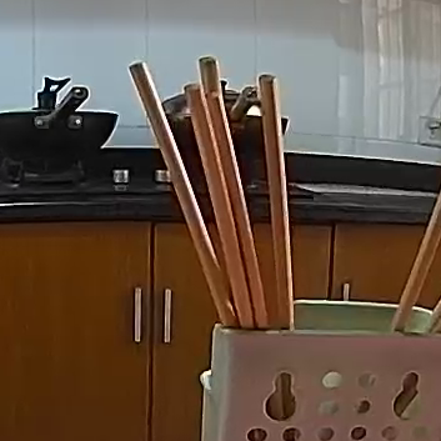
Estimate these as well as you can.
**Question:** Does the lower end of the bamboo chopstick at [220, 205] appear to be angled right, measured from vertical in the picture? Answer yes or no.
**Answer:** yes

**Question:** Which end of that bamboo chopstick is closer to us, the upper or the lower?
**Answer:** upper

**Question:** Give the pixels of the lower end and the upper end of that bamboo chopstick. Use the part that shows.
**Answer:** [246, 327] and [191, 84]

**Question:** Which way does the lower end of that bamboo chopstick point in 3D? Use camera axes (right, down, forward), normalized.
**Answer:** [0.19, 0.87, 0.45]

